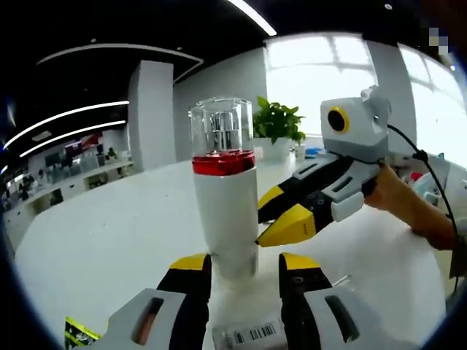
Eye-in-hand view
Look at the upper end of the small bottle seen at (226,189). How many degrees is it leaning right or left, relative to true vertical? 0 degrees
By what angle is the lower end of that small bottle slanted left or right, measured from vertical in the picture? 5 degrees right
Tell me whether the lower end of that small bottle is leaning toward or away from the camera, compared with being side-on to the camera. away
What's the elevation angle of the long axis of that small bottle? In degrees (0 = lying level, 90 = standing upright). 87 degrees
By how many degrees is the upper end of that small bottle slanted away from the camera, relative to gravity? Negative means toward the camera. 3
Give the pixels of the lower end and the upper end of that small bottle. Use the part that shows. (237,280) and (219,97)
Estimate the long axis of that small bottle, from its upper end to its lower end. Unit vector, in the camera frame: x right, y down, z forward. x=0.08, y=0.98, z=0.19
